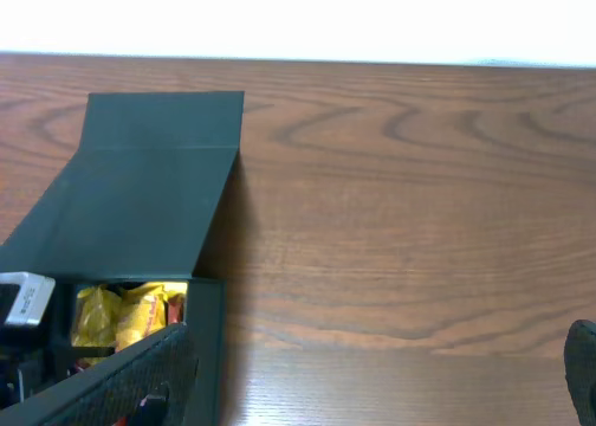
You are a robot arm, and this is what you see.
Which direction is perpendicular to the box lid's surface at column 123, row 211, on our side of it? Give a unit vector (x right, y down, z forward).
(-0.16, -0.66, -0.74)
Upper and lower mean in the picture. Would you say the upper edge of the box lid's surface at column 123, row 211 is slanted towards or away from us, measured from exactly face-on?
away
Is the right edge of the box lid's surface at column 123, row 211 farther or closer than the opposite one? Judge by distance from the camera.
closer
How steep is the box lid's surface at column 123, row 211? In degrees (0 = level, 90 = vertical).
28 degrees
